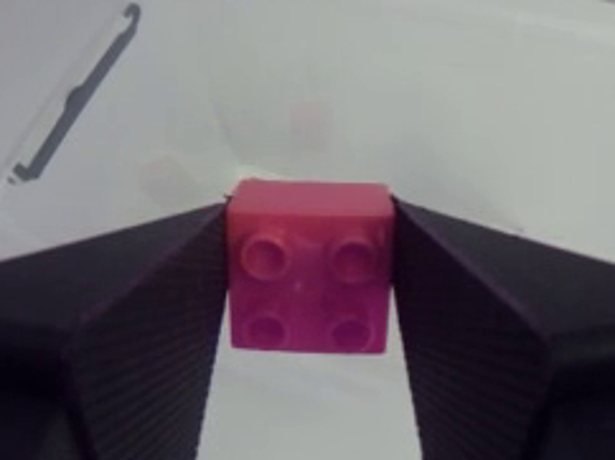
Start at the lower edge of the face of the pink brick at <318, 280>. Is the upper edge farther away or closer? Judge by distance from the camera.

Closer.

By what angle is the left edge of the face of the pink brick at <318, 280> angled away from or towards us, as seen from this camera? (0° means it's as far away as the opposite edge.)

0°.

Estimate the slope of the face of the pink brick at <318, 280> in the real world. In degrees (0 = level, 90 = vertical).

49°.

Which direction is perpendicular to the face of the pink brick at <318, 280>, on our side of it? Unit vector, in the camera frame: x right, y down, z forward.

[-0.02, 0.41, -0.91]

